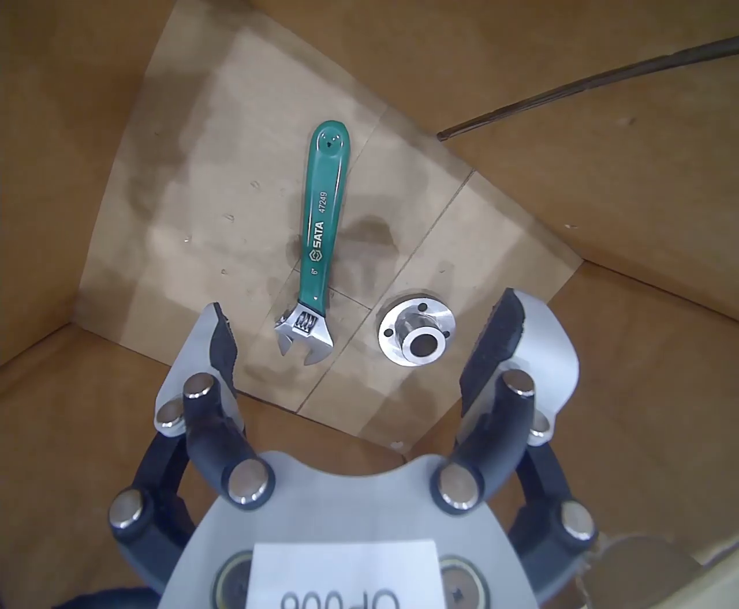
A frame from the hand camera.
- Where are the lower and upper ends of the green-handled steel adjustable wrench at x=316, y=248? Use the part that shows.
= x=301, y=364 and x=333, y=120
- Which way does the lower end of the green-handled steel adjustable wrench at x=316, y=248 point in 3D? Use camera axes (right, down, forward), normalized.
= x=-0.20, y=0.89, z=0.42
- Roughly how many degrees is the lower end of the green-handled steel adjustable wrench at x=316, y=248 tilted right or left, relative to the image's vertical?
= 7° left
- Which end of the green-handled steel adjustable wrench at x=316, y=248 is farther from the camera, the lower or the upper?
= the lower end
